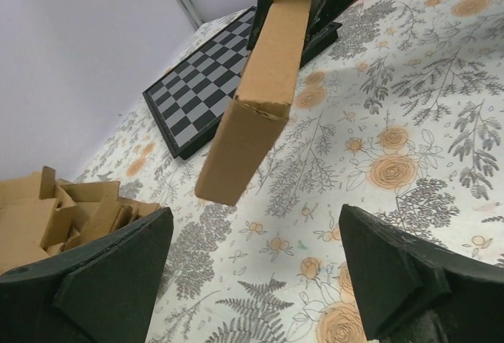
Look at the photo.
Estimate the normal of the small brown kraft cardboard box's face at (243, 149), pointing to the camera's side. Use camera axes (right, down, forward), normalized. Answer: [-0.19, 0.76, -0.62]
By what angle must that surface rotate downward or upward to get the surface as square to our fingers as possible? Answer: turn it upward by 1°
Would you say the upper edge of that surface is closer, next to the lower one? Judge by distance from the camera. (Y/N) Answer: Y
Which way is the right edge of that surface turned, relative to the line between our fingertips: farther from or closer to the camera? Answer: closer to the camera
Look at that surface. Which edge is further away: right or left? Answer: the left edge
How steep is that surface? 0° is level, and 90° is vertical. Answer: 88°
